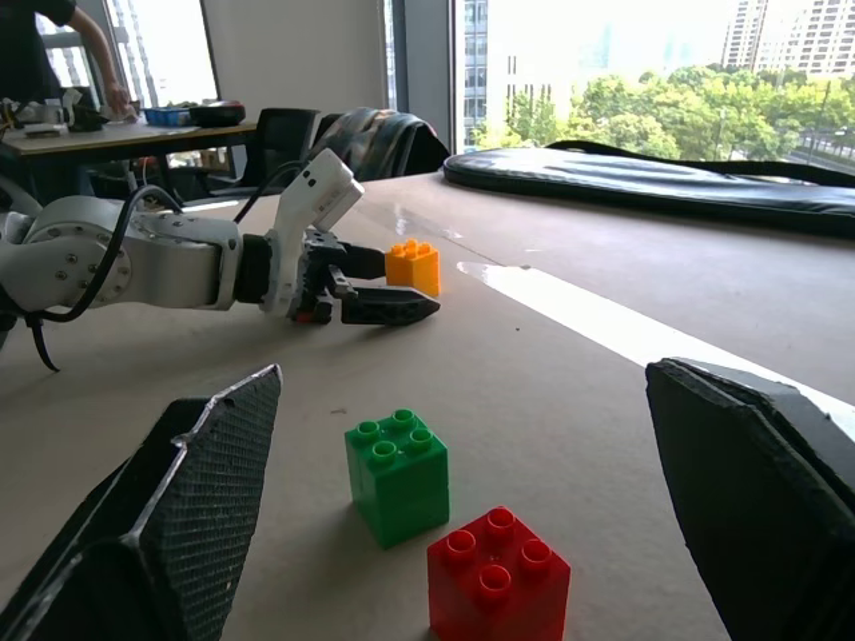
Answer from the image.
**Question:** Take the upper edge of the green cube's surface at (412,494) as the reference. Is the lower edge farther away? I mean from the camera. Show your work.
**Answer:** Normal (right, down, forward): (0.49, 0.30, -0.82)
Result: Yep.

